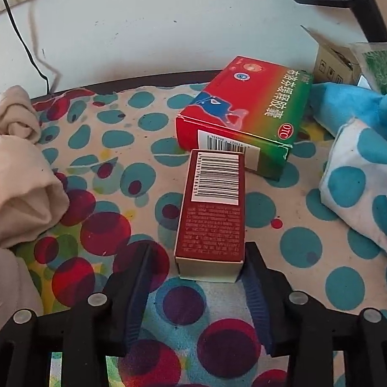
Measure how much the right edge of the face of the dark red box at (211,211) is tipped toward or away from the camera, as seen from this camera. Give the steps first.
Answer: Normal (right, down, forward): x=-0.01, y=-0.53, z=-0.84
Result: 3° away
